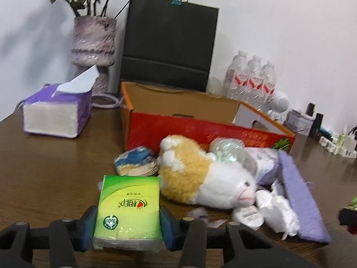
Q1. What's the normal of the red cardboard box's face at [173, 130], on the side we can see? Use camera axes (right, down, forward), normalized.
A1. (0.23, 0.47, -0.85)

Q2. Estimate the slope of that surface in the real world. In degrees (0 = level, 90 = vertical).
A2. 86 degrees

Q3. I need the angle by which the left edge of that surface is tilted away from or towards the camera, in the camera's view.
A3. 14 degrees towards

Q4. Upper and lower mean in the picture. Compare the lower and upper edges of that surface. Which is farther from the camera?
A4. Lower

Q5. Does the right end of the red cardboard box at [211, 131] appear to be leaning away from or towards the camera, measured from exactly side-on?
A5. Away

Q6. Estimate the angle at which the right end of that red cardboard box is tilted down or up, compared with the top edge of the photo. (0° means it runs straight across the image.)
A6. 6 degrees down

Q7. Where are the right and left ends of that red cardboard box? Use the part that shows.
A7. [294, 142] and [126, 124]

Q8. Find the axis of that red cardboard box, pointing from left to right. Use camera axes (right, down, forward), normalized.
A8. (0.95, 0.07, 0.31)

